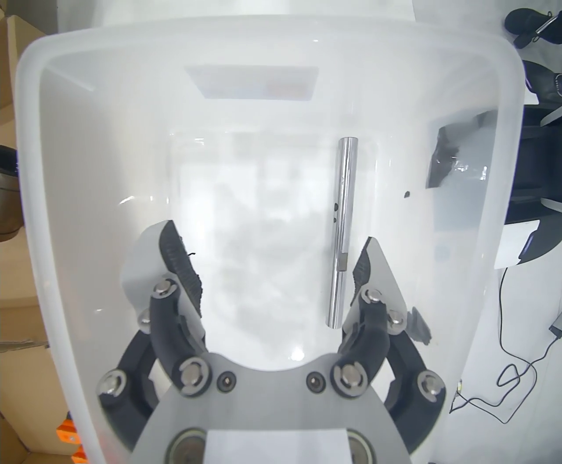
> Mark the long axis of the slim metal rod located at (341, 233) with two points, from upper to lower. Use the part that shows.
(348, 137) and (333, 328)
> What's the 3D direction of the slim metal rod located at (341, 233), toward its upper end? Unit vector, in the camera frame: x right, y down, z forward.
x=0.02, y=-0.98, z=-0.19
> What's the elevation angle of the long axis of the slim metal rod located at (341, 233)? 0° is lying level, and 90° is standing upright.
1 deg
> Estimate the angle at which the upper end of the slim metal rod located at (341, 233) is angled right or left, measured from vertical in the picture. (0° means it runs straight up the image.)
Right by 5 deg
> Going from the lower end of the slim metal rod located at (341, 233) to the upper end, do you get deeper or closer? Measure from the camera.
Closer
